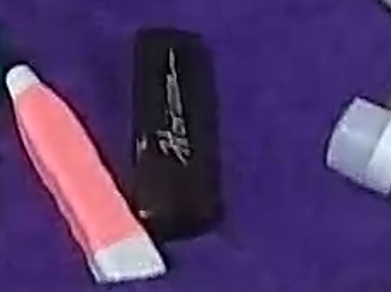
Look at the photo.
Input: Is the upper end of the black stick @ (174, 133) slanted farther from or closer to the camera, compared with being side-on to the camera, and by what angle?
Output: 44 degrees farther from the camera
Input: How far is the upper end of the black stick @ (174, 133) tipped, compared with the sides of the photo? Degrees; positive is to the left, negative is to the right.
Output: 3
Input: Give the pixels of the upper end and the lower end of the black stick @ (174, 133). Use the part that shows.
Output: (167, 27) and (180, 239)
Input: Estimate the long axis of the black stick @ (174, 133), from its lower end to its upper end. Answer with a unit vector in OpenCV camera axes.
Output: (-0.05, -0.73, 0.68)
